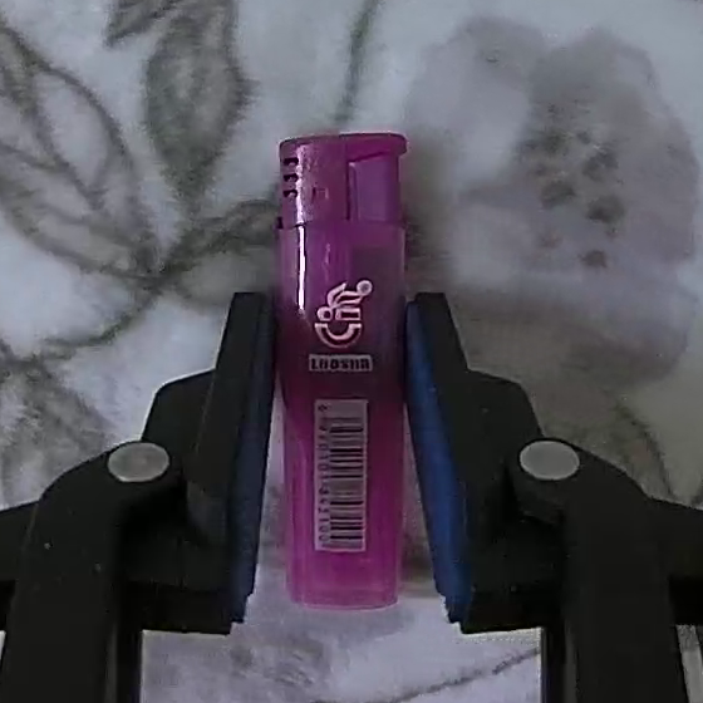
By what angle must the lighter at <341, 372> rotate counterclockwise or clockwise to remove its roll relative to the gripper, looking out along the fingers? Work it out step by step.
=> Ends: upper <340, 132>; lower <342, 610>
Axis, lower to upper (right, down, forward): [0.00, -0.98, -0.22]
Fingers: [-0.04, -0.54, 0.84]
Result: Turn it clockwise by 1 deg
